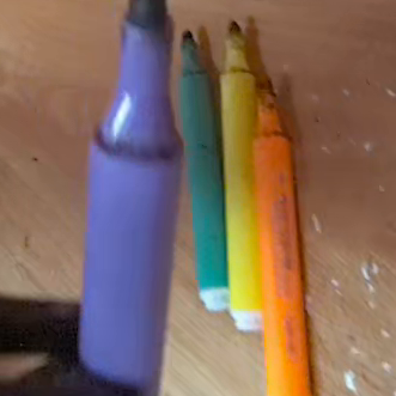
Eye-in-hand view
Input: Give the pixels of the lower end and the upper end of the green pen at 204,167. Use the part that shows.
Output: 218,312 and 191,31
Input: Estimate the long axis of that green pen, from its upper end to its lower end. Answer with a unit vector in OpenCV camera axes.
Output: (0.09, 0.93, -0.37)
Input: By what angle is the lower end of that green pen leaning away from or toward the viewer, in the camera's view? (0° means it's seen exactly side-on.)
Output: 24° toward the viewer
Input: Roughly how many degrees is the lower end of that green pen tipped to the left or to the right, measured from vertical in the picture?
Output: 5° to the right
